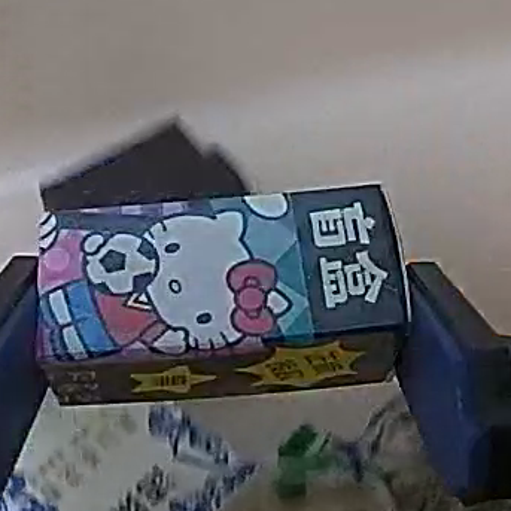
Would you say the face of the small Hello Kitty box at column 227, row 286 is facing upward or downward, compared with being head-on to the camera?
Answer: Up.
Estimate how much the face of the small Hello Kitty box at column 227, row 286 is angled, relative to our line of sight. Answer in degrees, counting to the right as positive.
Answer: -1
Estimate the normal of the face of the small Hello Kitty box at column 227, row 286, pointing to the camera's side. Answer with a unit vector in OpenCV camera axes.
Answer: (0.01, -0.45, -0.89)
